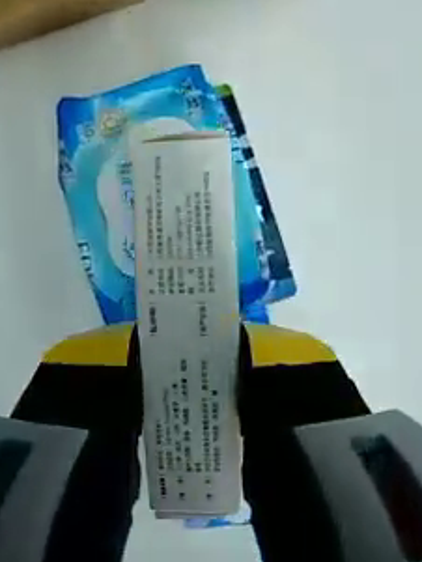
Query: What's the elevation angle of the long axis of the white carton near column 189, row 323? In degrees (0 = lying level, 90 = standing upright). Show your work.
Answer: Ends: lower column 195, row 522; upper column 183, row 119
Axis, upper to lower (right, down, forward): x=0.03, y=1.00, z=0.03
Up: x=-0.02, y=0.13, z=-0.99
Result: 6 degrees
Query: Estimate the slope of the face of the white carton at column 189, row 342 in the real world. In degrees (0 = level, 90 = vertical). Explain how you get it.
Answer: Normal (right, down, forward): x=-0.01, y=0.01, z=-1.00
Up: x=-0.02, y=0.13, z=-0.99
Result: 7 degrees
